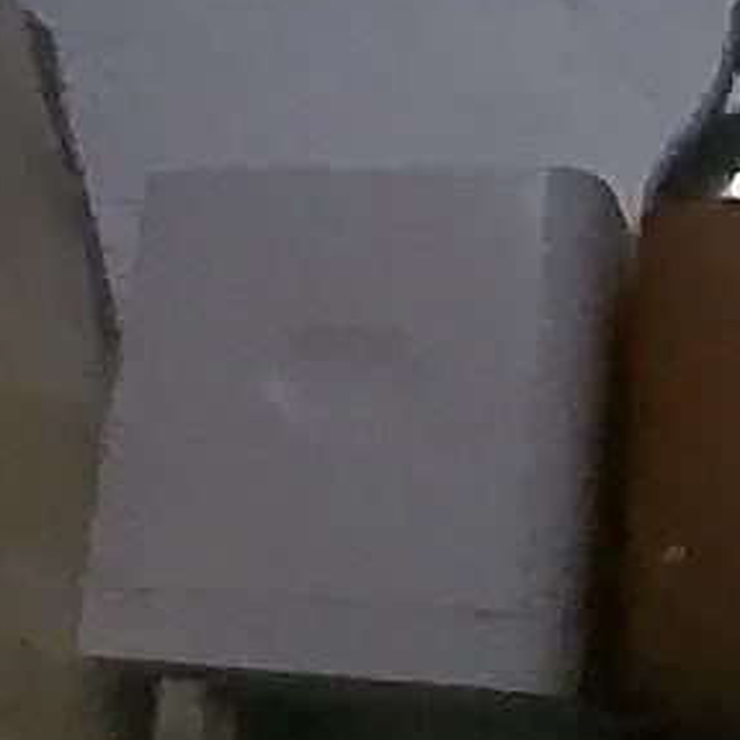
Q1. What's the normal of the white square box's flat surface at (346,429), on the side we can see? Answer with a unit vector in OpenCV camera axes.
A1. [-0.15, -0.31, -0.94]

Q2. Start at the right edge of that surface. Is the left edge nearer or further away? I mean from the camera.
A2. further away

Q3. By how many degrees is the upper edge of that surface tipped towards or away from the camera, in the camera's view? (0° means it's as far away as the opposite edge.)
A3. 17 degrees away

